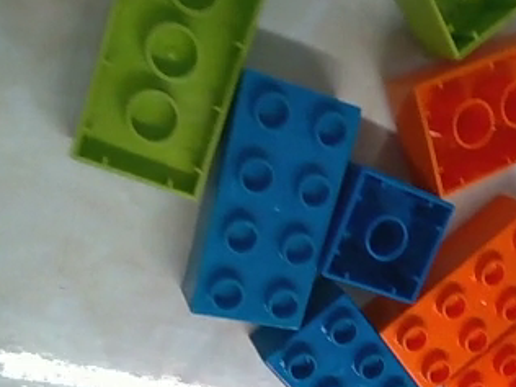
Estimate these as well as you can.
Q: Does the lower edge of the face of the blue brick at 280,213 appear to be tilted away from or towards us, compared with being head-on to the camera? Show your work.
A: Normal (right, down, forward): [0.23, 0.18, -0.96]
Result: away
